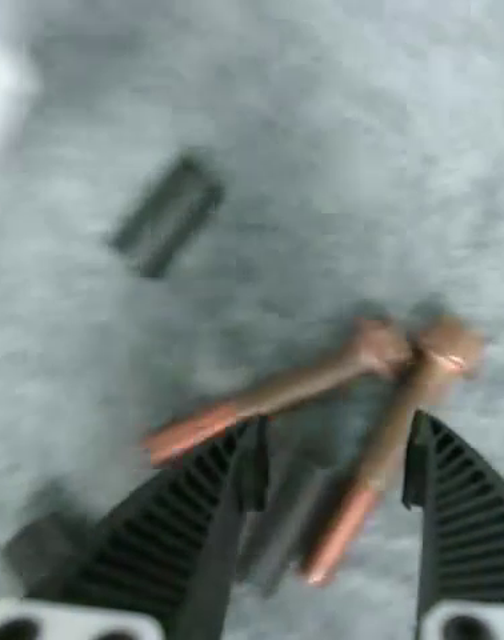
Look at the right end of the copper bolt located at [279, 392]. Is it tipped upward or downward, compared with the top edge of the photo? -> Up
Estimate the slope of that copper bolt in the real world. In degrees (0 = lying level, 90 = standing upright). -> 5°
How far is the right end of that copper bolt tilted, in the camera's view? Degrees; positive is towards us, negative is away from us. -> 12
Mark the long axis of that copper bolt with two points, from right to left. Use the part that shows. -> [405, 336] and [146, 451]
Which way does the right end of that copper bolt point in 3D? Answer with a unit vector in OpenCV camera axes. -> (0.89, -0.41, -0.19)
